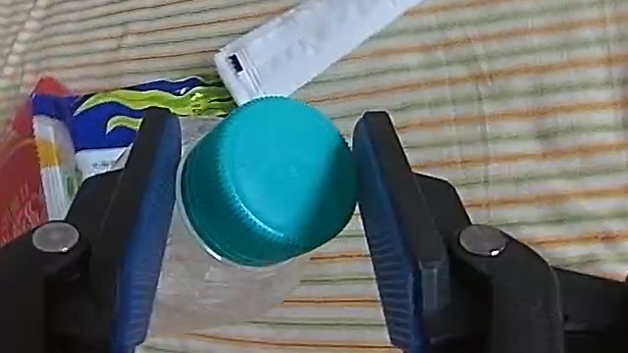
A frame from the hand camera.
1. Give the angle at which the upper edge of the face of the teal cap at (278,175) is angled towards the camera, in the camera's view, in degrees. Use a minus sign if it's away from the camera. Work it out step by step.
Normal (right, down, forward): x=0.34, y=-0.32, z=-0.88
Result: -20
